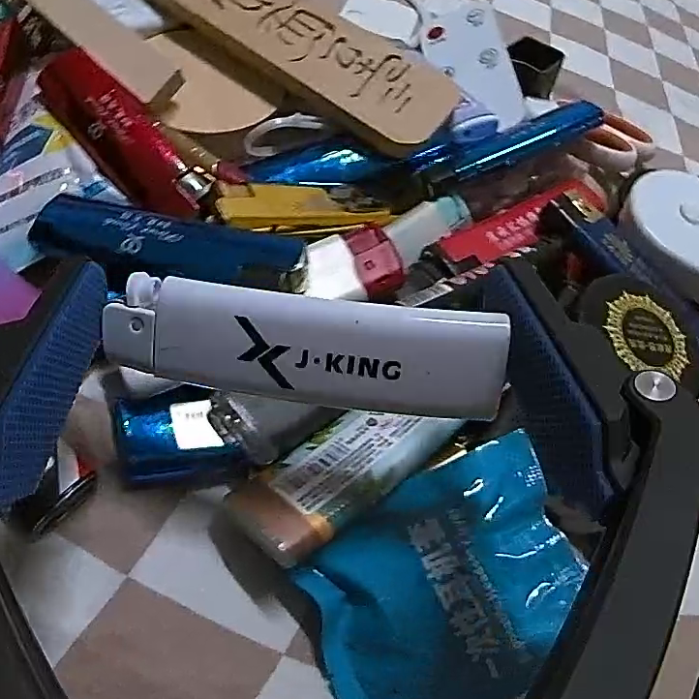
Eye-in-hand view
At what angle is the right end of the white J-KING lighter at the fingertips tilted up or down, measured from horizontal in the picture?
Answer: down by 9 deg
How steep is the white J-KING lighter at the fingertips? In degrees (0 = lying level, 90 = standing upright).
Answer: 13 deg
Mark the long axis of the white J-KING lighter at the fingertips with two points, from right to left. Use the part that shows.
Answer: (507,374) and (103,310)
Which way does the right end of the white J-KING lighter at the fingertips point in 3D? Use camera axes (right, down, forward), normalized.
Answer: (0.99, 0.15, -0.06)
